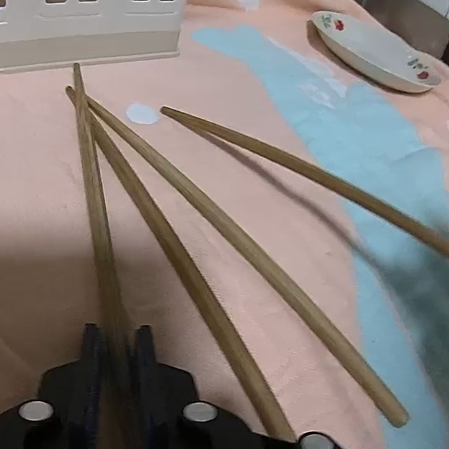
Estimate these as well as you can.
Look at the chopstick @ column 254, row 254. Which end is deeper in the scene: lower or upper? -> the upper end
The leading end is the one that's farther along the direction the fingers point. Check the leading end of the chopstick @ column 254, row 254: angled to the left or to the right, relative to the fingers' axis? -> to the left
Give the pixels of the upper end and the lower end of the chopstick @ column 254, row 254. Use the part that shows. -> column 85, row 97 and column 403, row 425
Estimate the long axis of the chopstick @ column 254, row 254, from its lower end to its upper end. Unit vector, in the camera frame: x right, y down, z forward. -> [-0.68, -0.66, 0.32]
